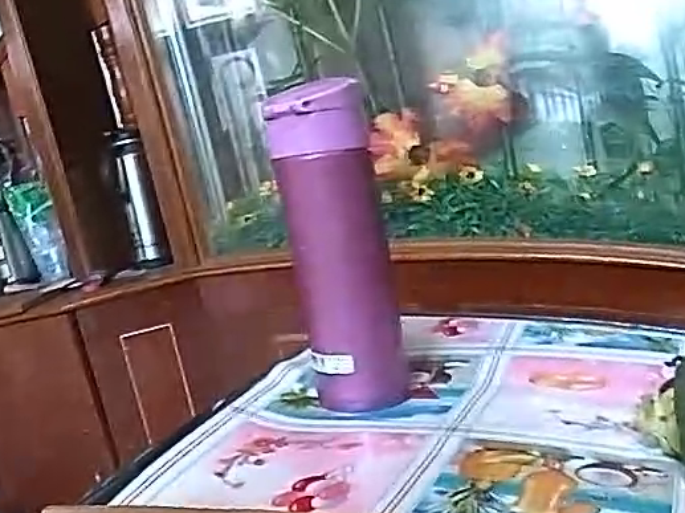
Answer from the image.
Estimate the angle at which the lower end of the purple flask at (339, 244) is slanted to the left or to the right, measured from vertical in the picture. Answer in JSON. {"direction": "right", "degrees": 10}
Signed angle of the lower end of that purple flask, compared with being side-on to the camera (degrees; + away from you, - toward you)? 7
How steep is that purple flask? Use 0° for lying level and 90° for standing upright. 90°.
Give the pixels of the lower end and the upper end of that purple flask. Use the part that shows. (365, 412) and (307, 80)
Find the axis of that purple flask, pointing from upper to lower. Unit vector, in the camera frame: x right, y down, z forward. [0.14, 0.98, 0.13]
